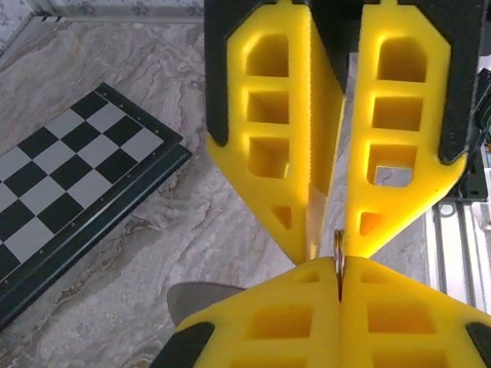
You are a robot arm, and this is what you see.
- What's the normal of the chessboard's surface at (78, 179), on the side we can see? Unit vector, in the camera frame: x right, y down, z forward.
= (-0.20, -0.49, -0.85)
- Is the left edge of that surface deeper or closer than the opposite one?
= Deeper
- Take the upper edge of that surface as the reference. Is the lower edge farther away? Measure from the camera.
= No
